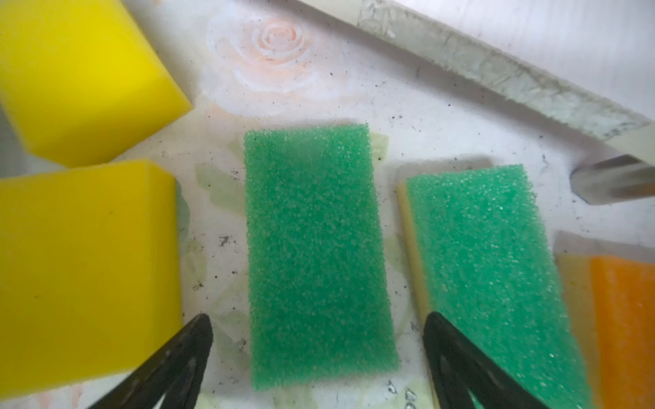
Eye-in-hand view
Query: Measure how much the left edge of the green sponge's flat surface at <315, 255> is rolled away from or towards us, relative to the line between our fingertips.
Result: towards us by 3°
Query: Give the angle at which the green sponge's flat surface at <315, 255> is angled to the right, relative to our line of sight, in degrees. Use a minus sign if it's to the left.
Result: 2
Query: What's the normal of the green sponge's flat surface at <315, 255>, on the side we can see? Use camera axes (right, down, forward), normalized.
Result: (0.09, -0.19, -0.98)
